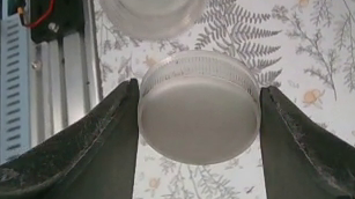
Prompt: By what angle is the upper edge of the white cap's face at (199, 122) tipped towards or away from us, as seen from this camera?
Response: Towards us by 39°.

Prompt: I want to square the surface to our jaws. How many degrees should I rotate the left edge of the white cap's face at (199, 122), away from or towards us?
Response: Turn it towards us by 2°.

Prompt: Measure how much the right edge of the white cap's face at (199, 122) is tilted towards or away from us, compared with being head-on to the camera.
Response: Towards us by 4°.

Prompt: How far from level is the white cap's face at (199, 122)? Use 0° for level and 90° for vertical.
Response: 55°.

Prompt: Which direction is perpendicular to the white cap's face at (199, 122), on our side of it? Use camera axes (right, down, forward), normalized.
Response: [-0.09, 0.59, -0.80]

